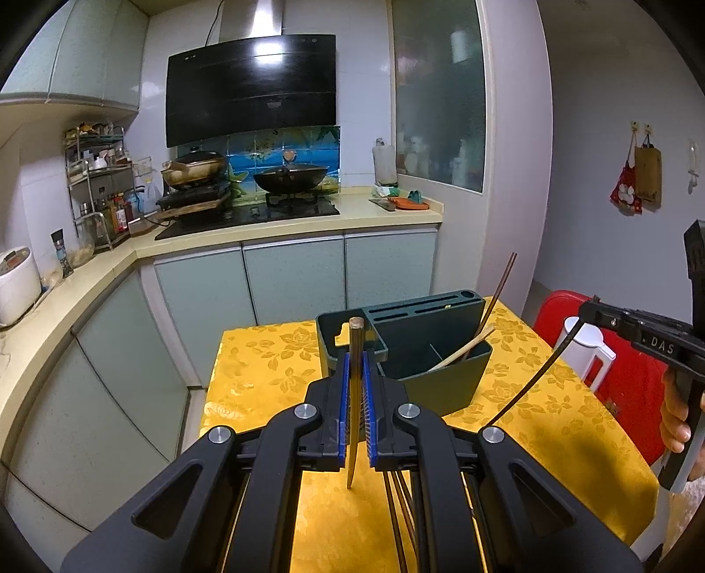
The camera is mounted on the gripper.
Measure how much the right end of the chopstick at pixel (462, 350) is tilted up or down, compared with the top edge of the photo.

up by 35°

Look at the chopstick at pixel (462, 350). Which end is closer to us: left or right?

the right end

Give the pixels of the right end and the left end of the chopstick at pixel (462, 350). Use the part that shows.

(494, 326) and (429, 373)

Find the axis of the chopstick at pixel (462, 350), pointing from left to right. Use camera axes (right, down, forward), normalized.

x=0.61, y=-0.63, z=-0.48

